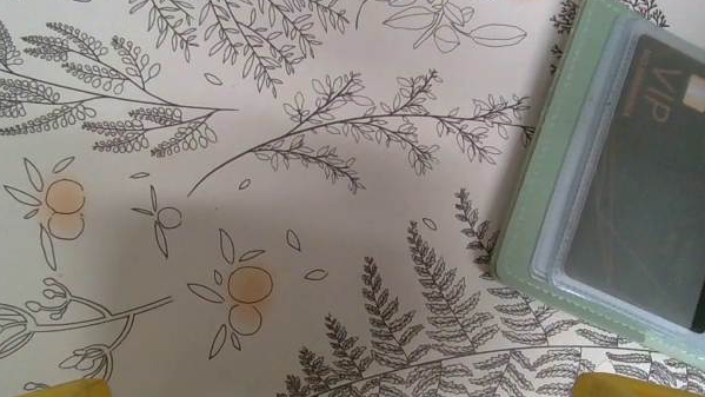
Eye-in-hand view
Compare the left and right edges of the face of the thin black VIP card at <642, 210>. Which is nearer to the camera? left
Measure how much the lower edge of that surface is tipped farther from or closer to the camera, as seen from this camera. 8° closer
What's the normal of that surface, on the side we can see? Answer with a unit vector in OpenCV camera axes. x=0.16, y=-0.13, z=-0.98
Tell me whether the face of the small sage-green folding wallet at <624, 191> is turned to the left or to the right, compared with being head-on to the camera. right
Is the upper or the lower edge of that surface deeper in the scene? upper
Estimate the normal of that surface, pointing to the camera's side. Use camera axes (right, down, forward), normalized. x=0.13, y=-0.14, z=-0.98
